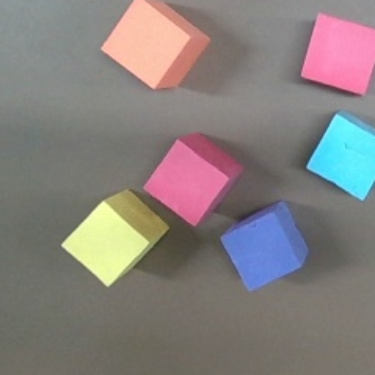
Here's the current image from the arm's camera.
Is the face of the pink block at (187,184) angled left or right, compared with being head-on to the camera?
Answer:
left
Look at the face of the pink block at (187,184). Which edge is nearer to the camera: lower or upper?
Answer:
the upper edge
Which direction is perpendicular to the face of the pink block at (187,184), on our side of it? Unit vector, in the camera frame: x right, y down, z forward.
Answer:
x=-0.32, y=0.19, z=-0.93
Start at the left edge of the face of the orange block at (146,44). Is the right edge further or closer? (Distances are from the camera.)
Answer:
closer
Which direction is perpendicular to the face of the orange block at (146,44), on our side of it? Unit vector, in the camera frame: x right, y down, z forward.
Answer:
x=-0.30, y=0.19, z=-0.94
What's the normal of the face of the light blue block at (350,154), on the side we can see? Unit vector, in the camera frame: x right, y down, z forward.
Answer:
x=-0.34, y=0.19, z=-0.92
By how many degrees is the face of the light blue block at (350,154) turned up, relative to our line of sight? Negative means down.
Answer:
-8
